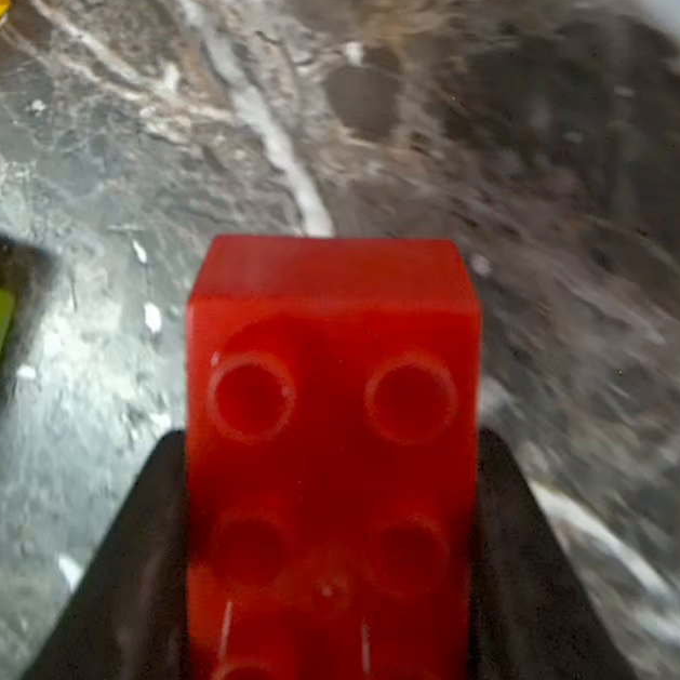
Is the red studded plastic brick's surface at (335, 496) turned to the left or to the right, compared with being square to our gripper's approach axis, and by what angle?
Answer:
2° left
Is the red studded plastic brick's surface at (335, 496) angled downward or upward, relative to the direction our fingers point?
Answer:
up
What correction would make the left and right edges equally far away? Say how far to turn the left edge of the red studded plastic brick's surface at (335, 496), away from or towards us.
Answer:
turn it 1° towards us
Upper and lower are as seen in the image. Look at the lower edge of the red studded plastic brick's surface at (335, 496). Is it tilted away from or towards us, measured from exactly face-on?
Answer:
away
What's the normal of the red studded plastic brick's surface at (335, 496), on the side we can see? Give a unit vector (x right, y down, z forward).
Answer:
[-0.01, 0.36, -0.93]
